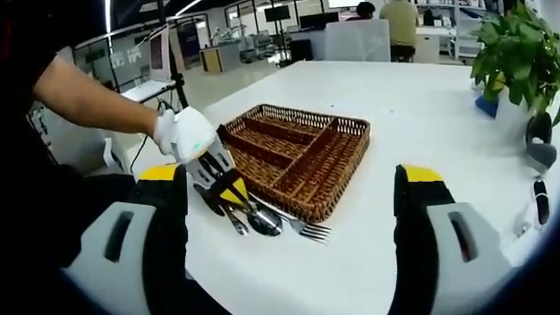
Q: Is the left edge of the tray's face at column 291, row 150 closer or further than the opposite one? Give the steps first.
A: Normal (right, down, forward): [-0.19, -0.74, -0.65]
Result: Further
